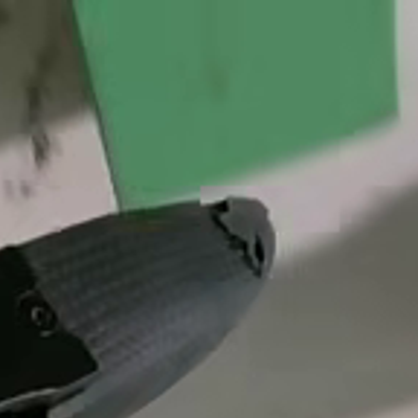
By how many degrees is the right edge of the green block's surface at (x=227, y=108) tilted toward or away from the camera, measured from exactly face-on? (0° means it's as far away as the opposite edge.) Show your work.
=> Normal (right, down, forward): (0.26, 0.42, -0.87)
Result: 17 degrees away from the camera
